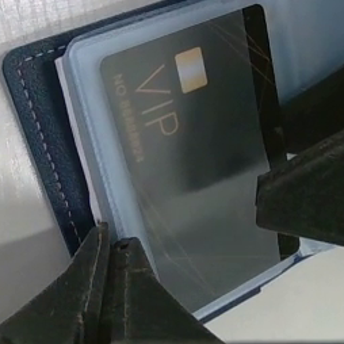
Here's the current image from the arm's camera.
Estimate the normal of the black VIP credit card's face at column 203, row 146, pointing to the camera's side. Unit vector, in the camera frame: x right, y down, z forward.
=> x=0.49, y=0.21, z=-0.85
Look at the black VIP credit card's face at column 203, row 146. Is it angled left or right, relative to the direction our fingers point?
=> right
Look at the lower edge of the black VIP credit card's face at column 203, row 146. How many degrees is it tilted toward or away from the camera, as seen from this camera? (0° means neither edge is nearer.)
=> away by 12°
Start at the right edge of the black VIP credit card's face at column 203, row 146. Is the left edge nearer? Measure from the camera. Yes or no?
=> yes
